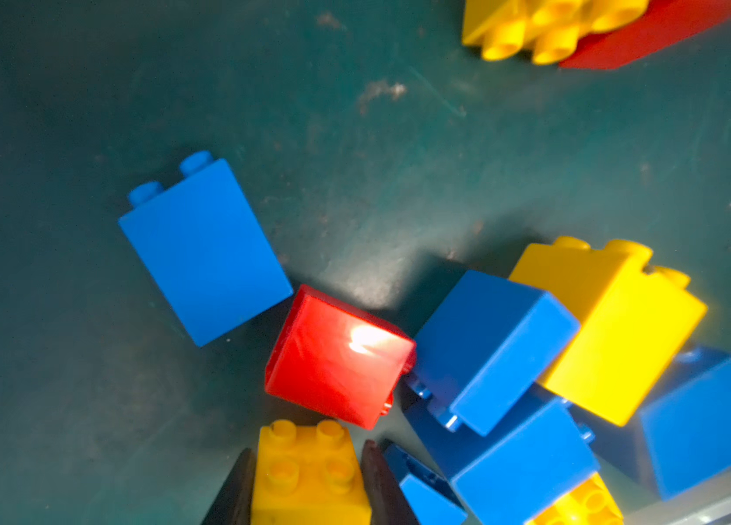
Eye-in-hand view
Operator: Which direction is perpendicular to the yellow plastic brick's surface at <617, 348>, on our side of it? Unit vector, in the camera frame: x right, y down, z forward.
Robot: [0.26, 0.14, -0.96]
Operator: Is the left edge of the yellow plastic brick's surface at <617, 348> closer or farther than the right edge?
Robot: closer
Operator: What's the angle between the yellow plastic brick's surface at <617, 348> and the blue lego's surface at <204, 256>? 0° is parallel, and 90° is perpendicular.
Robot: 4°
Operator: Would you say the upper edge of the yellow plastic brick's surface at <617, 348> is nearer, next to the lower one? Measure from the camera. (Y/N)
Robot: Y
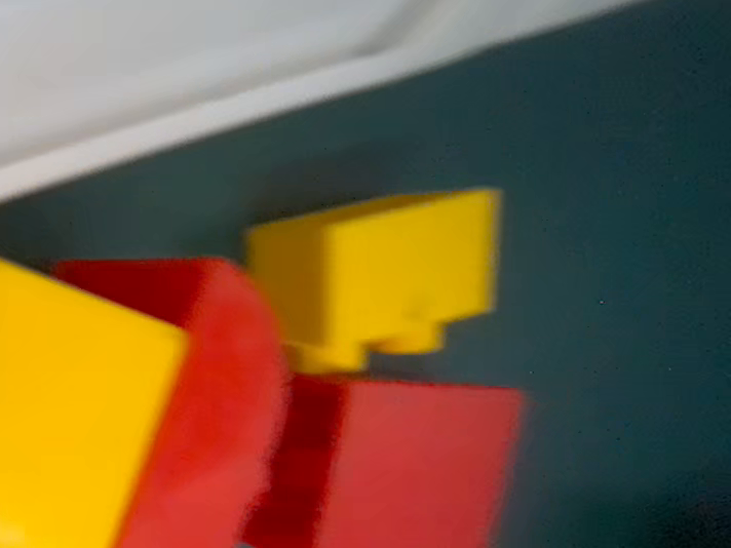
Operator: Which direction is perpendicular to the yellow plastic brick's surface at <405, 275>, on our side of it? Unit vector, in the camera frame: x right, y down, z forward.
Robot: [0.79, 0.08, -0.61]
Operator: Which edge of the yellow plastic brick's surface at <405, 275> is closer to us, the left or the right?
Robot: left
